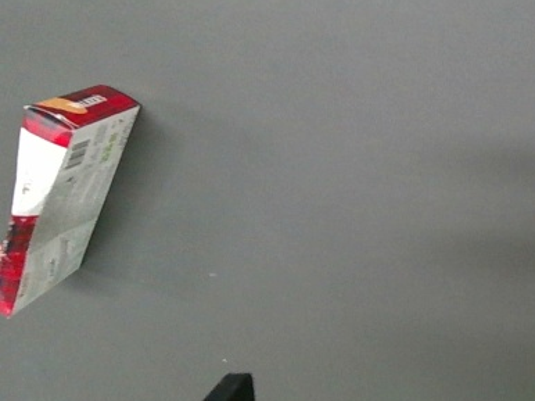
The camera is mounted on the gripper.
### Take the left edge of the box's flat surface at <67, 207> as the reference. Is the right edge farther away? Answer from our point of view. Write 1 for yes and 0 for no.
1

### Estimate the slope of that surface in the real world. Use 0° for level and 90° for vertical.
89°

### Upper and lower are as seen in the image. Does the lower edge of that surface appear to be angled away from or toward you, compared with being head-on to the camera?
Away

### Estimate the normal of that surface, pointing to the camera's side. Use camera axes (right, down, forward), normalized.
[0.86, 0.50, -0.15]

